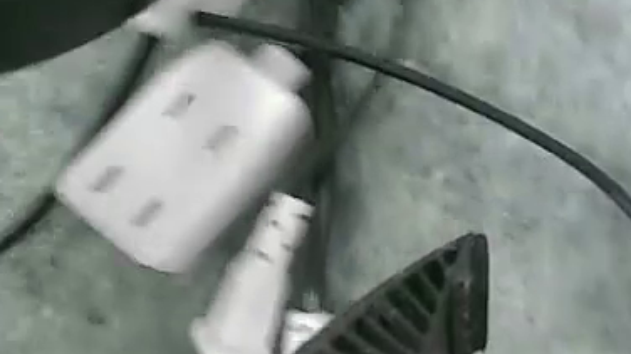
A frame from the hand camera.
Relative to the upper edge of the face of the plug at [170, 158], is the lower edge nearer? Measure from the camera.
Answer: yes
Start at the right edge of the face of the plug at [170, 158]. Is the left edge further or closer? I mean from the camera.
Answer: further
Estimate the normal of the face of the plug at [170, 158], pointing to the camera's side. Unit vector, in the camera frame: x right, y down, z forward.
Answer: (-0.25, -0.17, -0.95)
